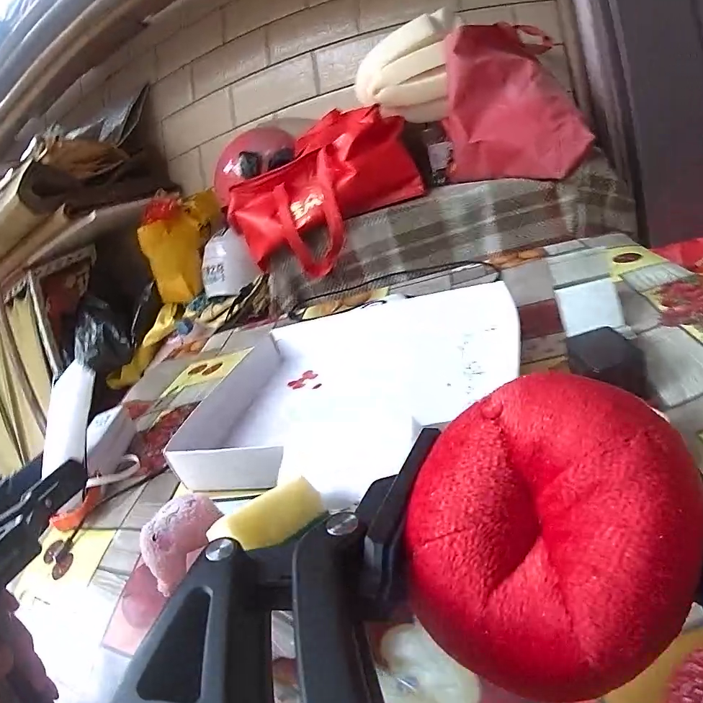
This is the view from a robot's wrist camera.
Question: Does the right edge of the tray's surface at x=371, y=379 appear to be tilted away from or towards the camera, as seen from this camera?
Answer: towards

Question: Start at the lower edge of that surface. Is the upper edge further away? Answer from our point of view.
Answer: yes

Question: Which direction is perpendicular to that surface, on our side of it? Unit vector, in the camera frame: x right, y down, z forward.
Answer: [-0.33, -0.87, -0.37]

